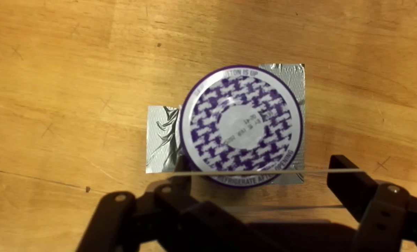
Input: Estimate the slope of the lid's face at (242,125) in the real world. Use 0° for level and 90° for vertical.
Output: 0 degrees
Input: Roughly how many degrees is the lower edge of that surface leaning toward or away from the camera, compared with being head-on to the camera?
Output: 1 degree toward
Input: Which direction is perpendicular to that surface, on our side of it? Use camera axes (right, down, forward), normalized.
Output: (-0.02, -0.02, -1.00)
